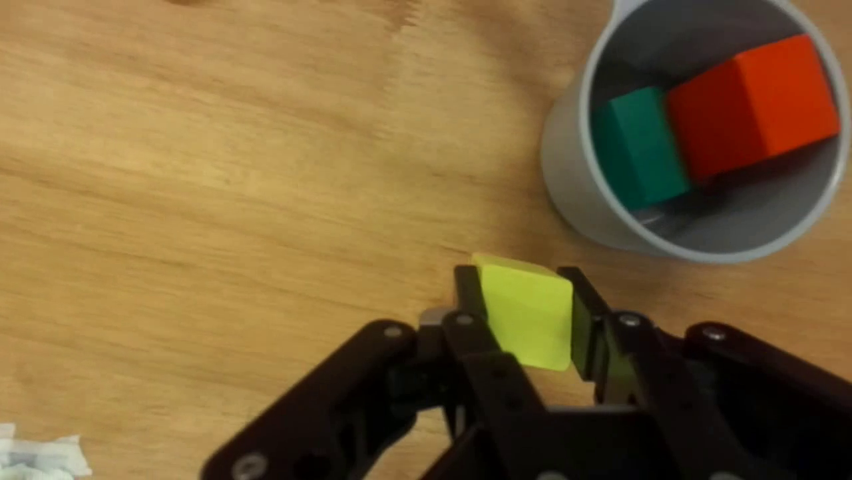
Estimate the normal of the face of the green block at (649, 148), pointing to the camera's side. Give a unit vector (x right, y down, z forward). (0.00, -0.01, -1.00)
